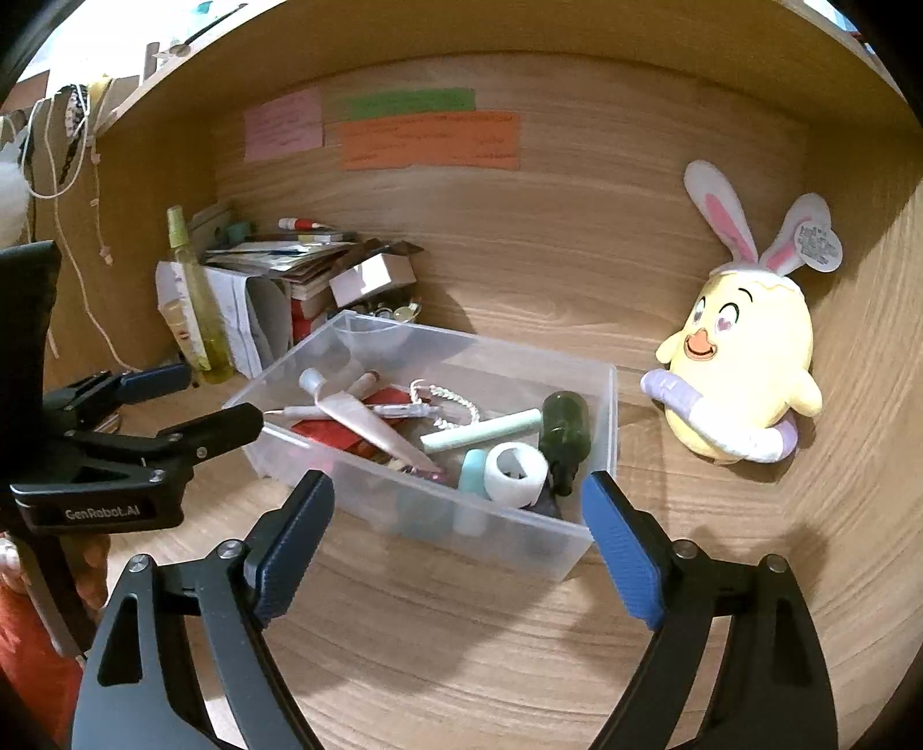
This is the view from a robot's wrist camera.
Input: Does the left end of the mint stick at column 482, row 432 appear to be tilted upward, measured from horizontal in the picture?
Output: no
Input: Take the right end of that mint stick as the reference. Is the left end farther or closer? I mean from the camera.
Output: closer
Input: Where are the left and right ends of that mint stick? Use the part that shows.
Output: column 421, row 446 and column 543, row 416
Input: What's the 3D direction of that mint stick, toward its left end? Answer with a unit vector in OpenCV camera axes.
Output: (-0.94, 0.18, -0.29)
